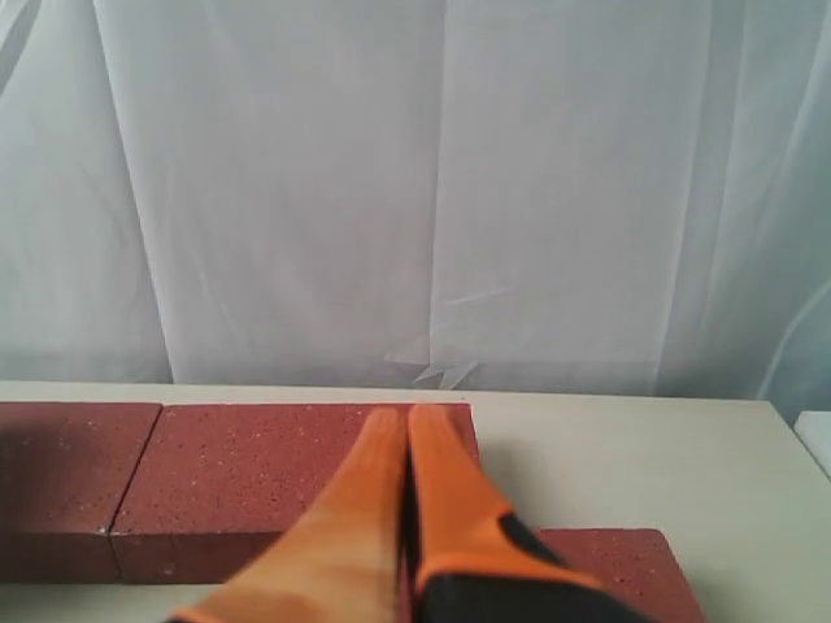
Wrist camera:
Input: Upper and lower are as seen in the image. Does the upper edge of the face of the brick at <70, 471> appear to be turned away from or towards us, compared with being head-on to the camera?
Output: Away.
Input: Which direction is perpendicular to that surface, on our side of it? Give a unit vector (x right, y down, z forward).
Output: [0.03, -0.84, -0.55]
